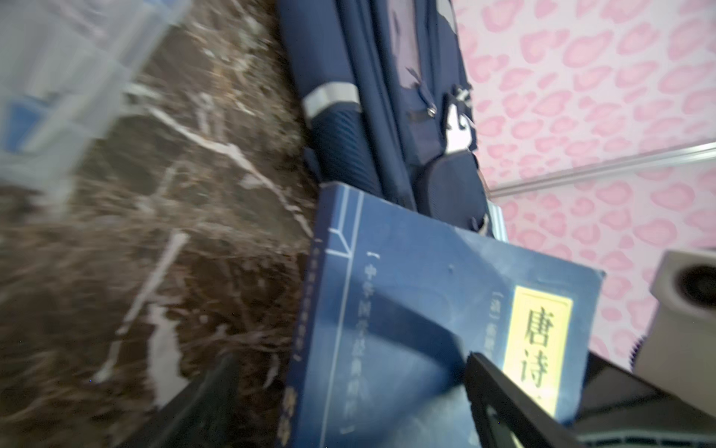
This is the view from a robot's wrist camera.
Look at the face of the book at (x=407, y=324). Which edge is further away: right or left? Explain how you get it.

Normal (right, down, forward): (0.40, 0.05, -0.92)
Result: Right.

